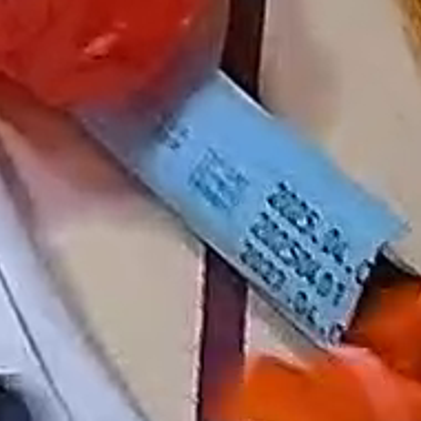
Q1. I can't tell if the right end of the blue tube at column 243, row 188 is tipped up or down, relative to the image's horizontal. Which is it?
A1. Down

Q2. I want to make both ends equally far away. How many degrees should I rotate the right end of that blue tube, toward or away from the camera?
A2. Turn it away from the camera by 41 degrees

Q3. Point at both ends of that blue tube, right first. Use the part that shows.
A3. column 379, row 299 and column 109, row 75

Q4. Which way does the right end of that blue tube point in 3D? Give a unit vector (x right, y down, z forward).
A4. (0.57, 0.50, -0.66)

